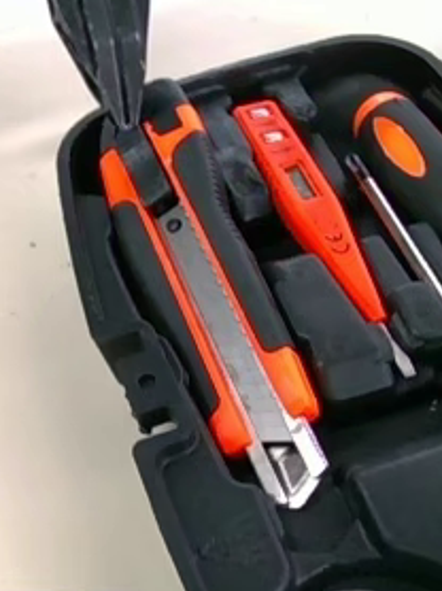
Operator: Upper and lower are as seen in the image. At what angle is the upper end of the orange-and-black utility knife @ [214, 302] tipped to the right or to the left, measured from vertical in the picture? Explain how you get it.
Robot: Ends: upper [129, 95]; lower [297, 507]
Result: Left by 22 deg
